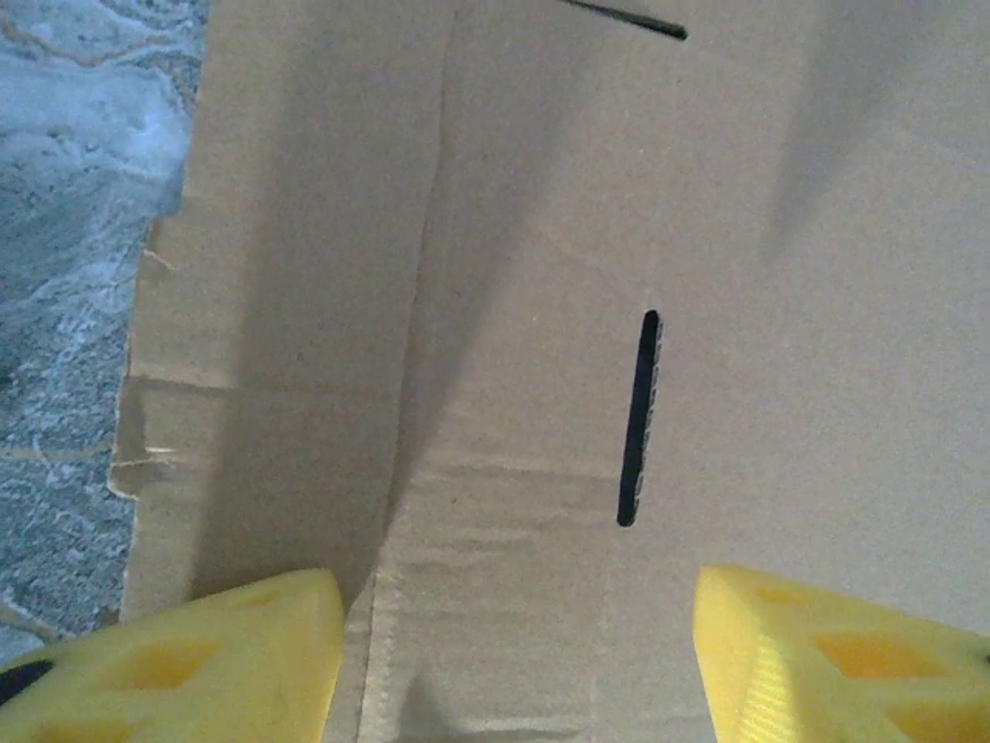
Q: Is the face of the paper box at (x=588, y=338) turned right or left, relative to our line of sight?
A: right
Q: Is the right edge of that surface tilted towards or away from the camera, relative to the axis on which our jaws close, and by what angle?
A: 24 deg away
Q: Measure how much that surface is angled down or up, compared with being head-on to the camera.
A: 3 deg up
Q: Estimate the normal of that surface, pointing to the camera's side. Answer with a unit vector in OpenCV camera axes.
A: [0.39, 0.00, -0.92]
